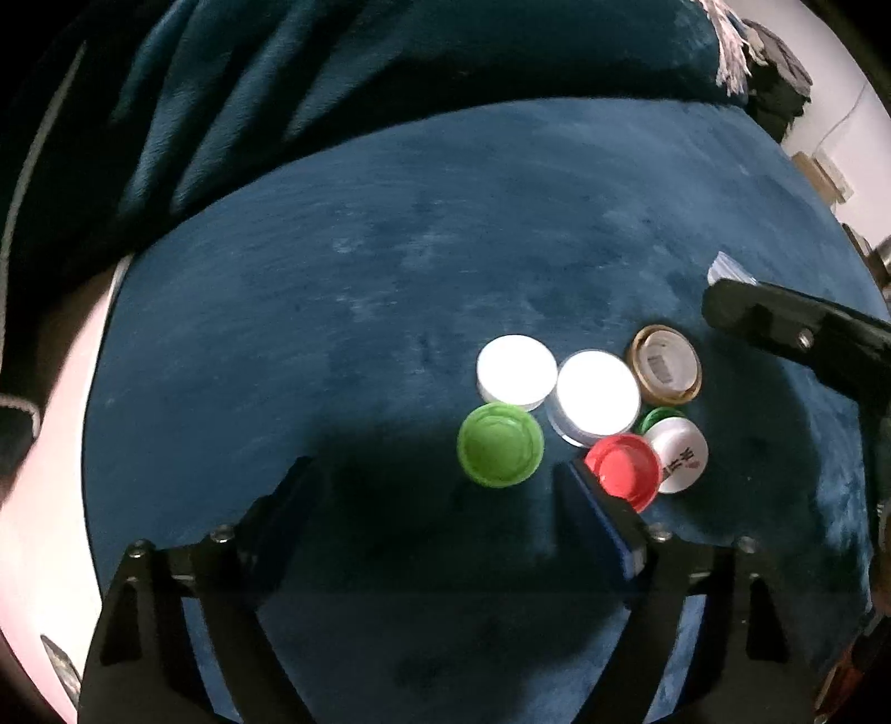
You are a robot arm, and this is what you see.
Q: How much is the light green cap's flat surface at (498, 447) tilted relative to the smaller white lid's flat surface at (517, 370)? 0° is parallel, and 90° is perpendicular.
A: 5 degrees
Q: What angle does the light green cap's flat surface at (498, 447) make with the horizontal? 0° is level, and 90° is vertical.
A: 3 degrees
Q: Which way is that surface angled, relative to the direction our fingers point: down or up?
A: Up
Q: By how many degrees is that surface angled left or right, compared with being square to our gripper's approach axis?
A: Left by 4 degrees
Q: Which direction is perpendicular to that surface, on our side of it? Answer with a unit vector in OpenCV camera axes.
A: [-0.03, -0.37, -0.93]
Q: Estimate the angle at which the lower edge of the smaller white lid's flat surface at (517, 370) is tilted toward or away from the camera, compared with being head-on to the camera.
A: Toward by 26 degrees
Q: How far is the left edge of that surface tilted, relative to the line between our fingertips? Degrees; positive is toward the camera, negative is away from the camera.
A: -2
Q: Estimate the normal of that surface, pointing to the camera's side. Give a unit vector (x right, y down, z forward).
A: [-0.01, -0.45, -0.89]
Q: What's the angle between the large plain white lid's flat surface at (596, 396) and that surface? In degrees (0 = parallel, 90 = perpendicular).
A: 2 degrees
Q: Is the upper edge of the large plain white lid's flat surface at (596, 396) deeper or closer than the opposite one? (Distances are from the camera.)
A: Deeper
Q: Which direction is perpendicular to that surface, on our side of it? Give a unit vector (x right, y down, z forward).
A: [0.01, -0.45, -0.89]
